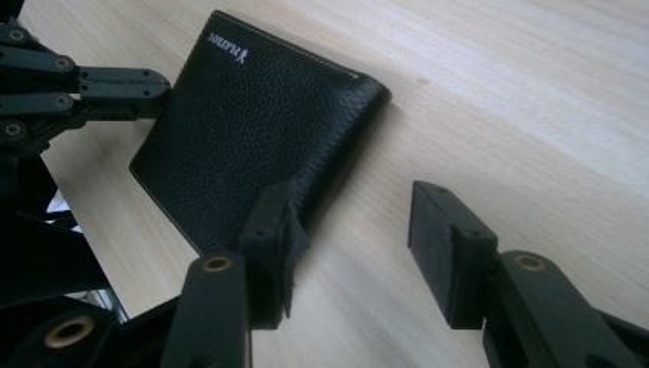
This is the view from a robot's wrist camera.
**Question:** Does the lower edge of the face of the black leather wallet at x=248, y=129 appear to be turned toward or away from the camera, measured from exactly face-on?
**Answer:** Toward the camera

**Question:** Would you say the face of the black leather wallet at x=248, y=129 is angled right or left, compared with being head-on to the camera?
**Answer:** Left

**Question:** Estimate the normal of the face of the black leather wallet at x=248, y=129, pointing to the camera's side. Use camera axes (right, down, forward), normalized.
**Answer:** [-0.46, -0.12, -0.88]

